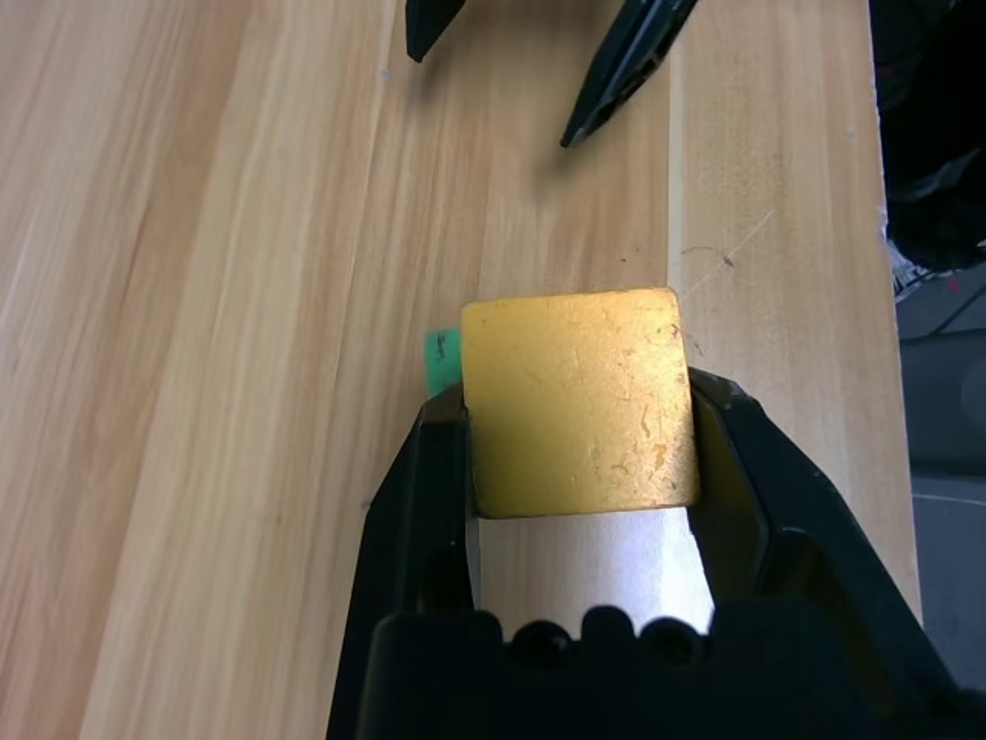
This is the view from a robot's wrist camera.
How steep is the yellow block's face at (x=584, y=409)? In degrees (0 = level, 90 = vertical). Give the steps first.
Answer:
Normal (right, down, forward): x=-0.10, y=-0.22, z=-0.97
Up: x=-0.10, y=-0.26, z=-0.96
Result: 3 degrees
